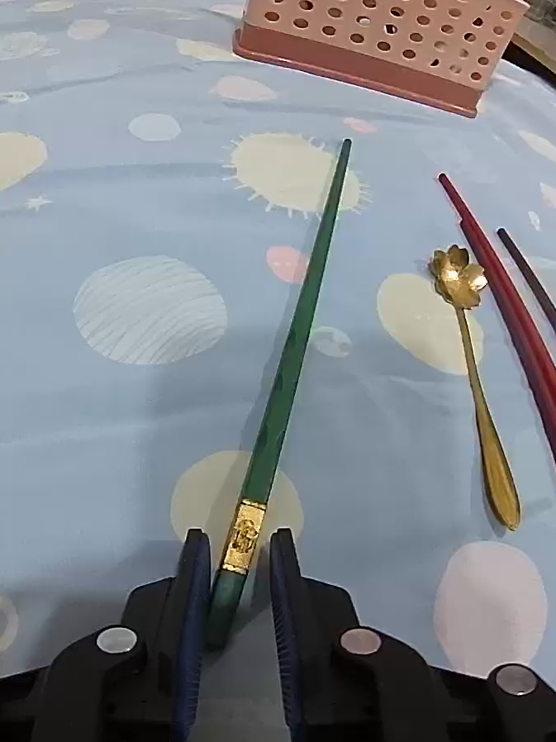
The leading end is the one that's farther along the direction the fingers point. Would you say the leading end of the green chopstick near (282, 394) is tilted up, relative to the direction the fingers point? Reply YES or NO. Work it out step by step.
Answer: Ends: upper (348, 138); lower (209, 648)
Axis, lower to upper (right, down, forward): [0.22, -0.78, 0.59]
Fingers: [-0.09, -0.19, 0.98]
Result: YES
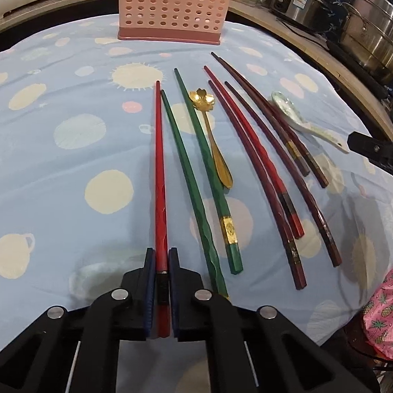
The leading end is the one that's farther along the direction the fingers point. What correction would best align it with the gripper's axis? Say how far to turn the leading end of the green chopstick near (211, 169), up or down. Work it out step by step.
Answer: Ends: upper (175, 68); lower (237, 273)
Axis, lower to upper (right, down, forward): [-0.21, -0.88, 0.42]
Fingers: [-0.17, -0.25, 0.95]
Result: turn it down by 48 degrees
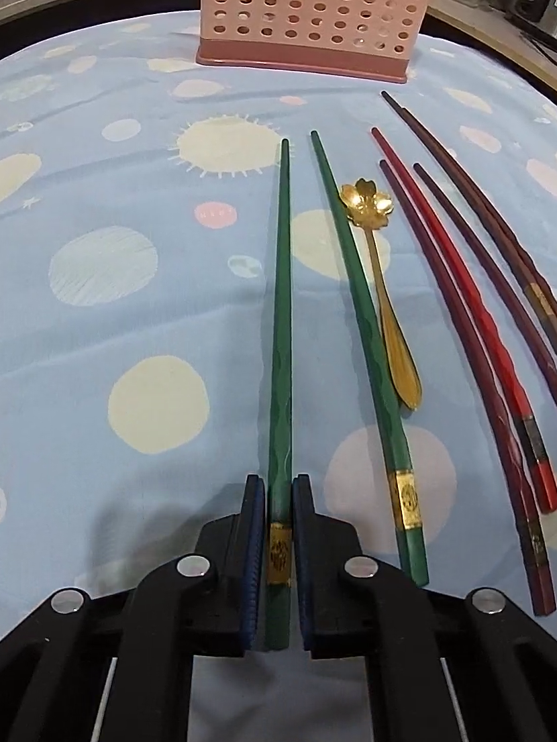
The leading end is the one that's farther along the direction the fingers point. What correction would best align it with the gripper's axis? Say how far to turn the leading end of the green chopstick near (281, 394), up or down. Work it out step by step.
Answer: Ends: upper (285, 139); lower (276, 649)
Axis, lower to upper (right, down, forward): [0.02, -0.88, 0.48]
Fingers: [-0.01, -0.25, 0.97]
Result: turn it down by 47 degrees
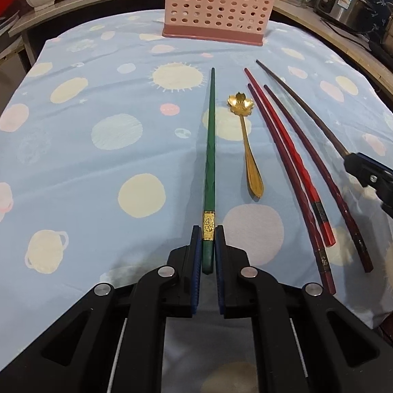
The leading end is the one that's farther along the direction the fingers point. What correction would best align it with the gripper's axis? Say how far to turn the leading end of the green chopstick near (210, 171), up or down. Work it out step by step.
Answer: Ends: upper (212, 68); lower (207, 274)
Axis, lower to upper (right, down, forward): [0.06, -0.86, 0.50]
Fingers: [0.04, -0.35, 0.93]
Result: turn it down by 39 degrees
